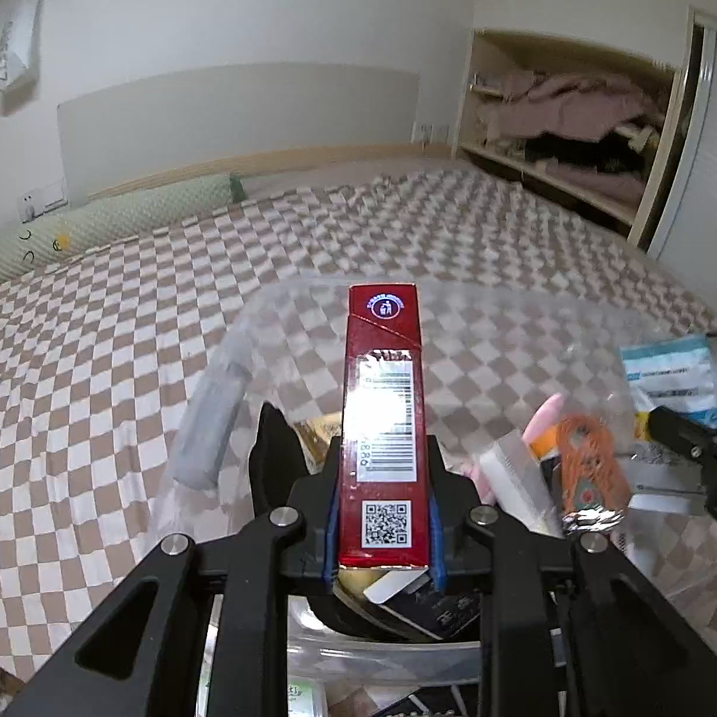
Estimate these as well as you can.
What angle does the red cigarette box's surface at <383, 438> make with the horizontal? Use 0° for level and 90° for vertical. 16°
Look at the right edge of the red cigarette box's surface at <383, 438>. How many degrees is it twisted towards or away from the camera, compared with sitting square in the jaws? 2° towards
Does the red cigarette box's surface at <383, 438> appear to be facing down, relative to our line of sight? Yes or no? No
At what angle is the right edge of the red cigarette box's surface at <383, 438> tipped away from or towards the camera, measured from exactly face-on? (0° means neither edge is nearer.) 0°
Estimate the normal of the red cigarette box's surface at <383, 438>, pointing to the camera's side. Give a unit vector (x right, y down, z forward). (-0.07, -0.50, -0.87)
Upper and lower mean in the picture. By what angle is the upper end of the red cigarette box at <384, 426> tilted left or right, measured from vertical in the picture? 1° left
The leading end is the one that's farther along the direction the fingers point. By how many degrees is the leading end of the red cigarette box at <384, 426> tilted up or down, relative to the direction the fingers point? 44° up
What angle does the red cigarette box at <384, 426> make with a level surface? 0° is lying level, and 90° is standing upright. 14°
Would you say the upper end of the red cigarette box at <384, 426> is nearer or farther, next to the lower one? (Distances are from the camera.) Farther
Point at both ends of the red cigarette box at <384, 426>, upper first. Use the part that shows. <381, 284> and <387, 568>
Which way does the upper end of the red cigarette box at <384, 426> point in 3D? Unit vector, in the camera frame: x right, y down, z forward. (0.01, -0.87, 0.50)
